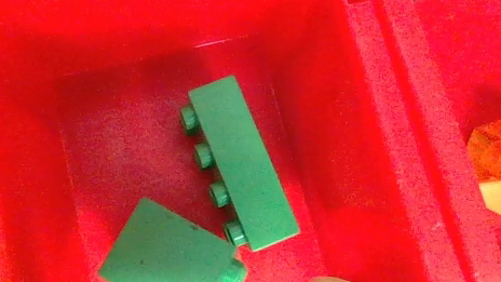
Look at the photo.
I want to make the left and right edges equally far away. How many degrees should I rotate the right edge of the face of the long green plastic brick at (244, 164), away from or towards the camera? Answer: turn it towards the camera by 7 degrees
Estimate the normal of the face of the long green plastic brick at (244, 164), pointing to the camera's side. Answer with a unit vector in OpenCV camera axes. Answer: (0.14, -0.17, -0.98)
